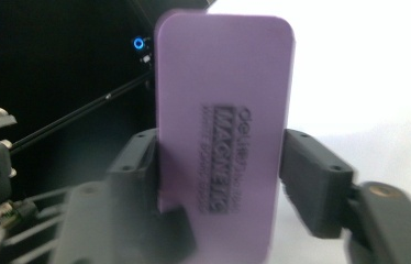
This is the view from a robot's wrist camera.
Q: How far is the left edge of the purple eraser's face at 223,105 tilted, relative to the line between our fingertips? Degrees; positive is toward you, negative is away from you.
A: 2
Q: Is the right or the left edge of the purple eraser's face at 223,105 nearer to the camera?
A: left
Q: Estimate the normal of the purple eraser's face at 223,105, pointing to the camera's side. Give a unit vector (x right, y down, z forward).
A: x=0.07, y=0.17, z=-0.98
